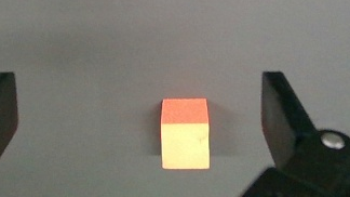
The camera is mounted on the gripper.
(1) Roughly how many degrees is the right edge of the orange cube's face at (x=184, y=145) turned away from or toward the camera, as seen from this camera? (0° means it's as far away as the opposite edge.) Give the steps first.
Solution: Normal (right, down, forward): [-0.01, 0.47, -0.88]
Result: Away from the camera by 1°.
